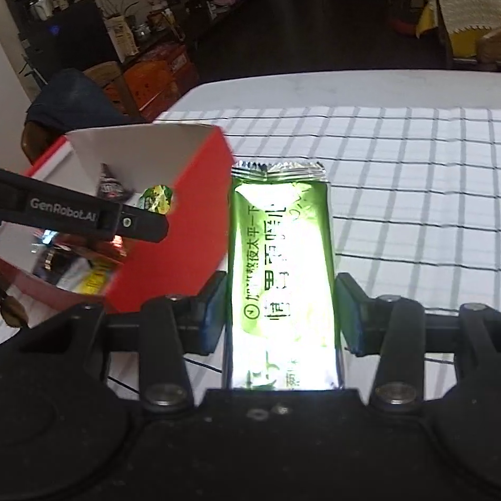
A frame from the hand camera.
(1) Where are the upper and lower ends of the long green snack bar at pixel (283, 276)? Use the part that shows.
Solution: (274, 161) and (292, 390)
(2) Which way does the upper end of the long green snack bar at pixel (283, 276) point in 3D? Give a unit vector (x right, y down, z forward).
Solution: [-0.03, -0.88, 0.47]
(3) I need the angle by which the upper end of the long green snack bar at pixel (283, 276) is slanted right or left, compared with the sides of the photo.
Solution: left by 5 deg
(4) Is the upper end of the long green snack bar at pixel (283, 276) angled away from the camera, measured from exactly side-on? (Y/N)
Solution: Y
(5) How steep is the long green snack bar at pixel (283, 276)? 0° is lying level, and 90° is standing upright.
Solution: 13 deg
